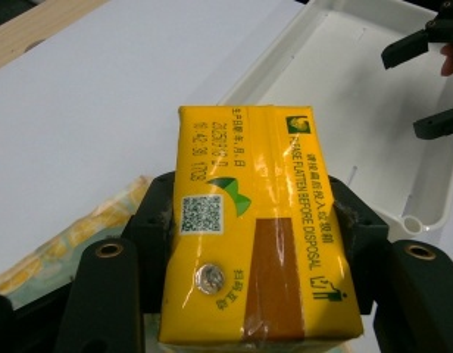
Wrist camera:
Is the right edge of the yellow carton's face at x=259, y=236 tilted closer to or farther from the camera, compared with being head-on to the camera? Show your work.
Normal (right, down, forward): [0.08, -0.54, -0.84]
Result: farther
